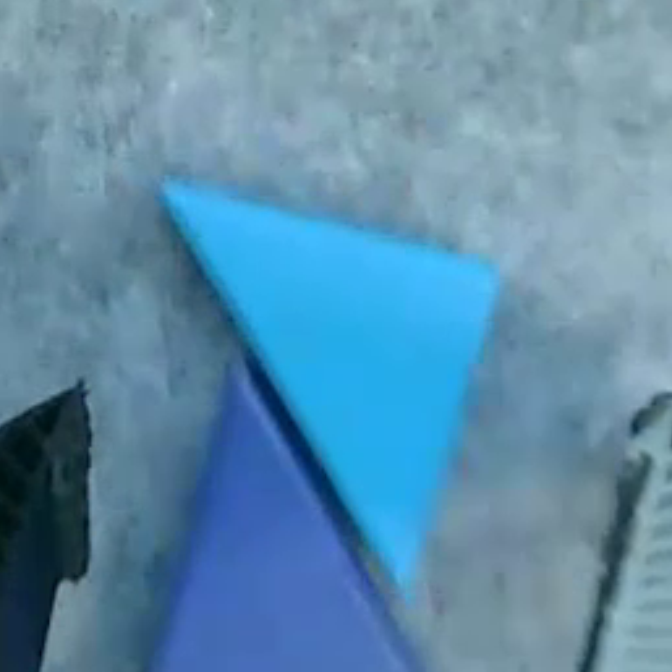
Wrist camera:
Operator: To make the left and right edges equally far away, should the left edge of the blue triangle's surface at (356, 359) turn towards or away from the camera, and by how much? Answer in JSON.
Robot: {"turn": "away", "degrees": 9}
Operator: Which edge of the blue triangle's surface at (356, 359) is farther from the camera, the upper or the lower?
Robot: the lower edge
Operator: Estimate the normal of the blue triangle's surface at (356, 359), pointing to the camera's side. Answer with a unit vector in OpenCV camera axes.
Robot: (0.13, 0.17, -0.98)
